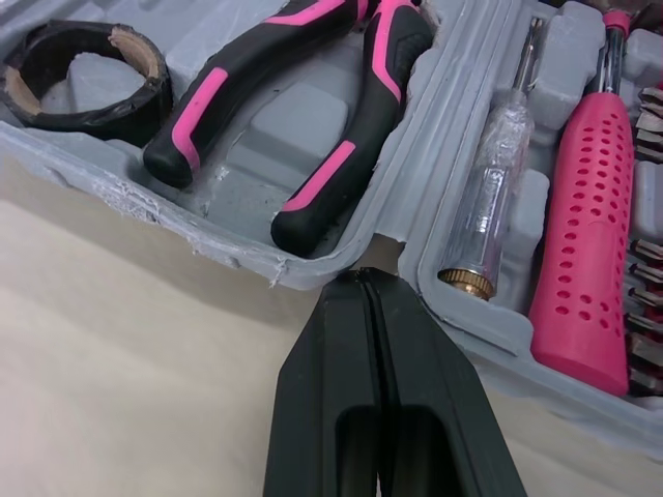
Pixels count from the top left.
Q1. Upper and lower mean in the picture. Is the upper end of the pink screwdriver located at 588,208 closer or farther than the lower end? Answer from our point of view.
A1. Farther.

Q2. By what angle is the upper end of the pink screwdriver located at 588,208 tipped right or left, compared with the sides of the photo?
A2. Right by 7°.

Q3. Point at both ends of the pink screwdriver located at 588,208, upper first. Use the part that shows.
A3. 613,11 and 565,384

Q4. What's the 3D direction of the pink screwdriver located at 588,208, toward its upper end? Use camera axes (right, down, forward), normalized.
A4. [0.39, -0.80, 0.45]

